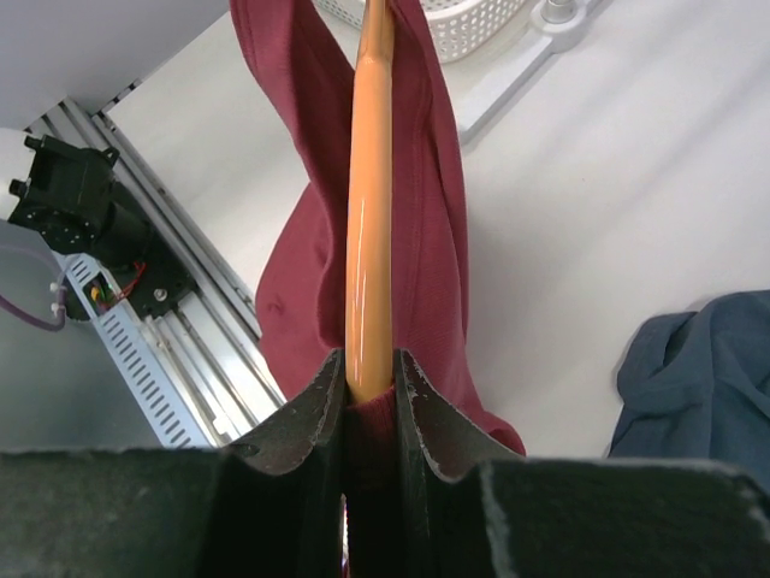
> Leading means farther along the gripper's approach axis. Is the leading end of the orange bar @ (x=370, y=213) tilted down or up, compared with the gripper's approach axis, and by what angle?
Up by 21 degrees.
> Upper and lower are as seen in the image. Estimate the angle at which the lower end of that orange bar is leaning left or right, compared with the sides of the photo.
Left by 1 degree.
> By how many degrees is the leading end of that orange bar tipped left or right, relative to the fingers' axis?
0 degrees.
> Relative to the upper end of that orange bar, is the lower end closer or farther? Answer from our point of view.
Closer.
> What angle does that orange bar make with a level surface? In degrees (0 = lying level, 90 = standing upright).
2 degrees.
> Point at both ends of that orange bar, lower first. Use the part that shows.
(x=367, y=401) and (x=374, y=0)
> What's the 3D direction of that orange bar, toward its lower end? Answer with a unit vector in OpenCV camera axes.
(-0.01, 0.94, -0.33)
